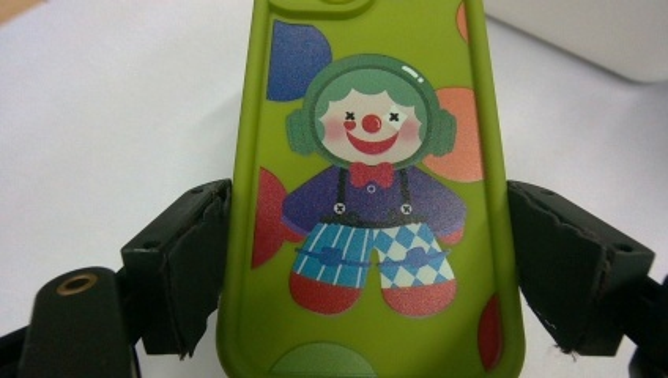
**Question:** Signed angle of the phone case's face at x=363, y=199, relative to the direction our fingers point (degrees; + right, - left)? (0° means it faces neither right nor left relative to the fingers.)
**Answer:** 0

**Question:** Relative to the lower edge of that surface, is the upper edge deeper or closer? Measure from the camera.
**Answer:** Deeper.

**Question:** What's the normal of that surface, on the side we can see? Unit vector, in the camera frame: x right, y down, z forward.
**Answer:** [0.00, -0.28, -0.96]

